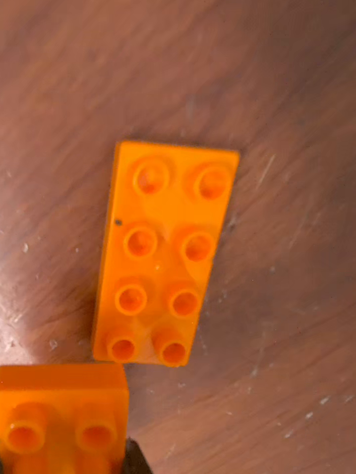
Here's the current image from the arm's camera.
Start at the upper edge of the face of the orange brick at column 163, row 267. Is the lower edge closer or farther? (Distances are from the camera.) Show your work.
Normal (right, down, forward): x=0.33, y=0.28, z=-0.90
Result: Farther.
